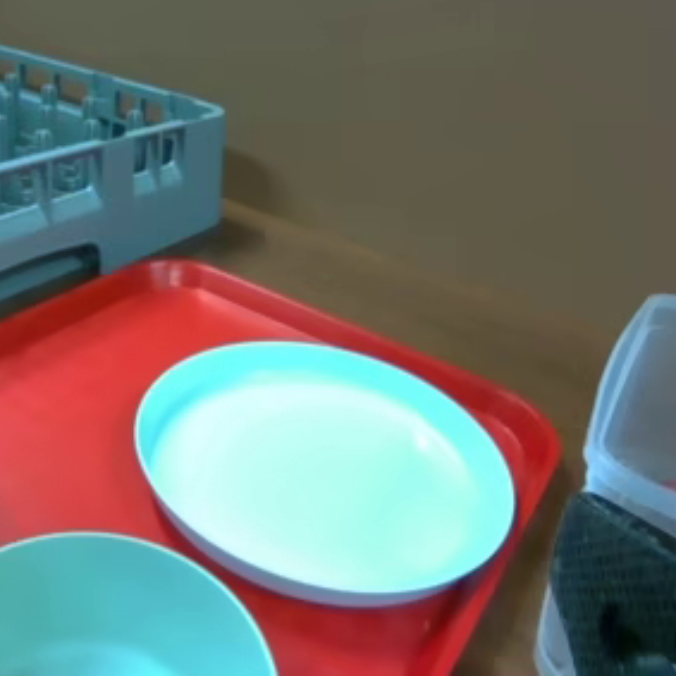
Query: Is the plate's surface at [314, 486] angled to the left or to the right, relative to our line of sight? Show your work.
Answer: Normal (right, down, forward): x=0.17, y=-0.84, z=-0.51
Result: right
